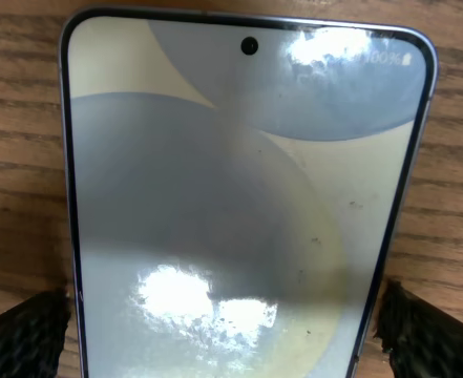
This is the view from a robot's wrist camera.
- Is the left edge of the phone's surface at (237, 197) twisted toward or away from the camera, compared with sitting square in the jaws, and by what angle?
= Away by 2 degrees.
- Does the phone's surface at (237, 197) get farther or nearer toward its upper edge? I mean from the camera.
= Nearer.
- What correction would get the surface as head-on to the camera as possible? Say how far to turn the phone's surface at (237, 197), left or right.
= Turn it left by 2 degrees.
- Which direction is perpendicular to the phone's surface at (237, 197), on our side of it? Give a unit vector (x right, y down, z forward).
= (0.02, 0.33, -0.94)
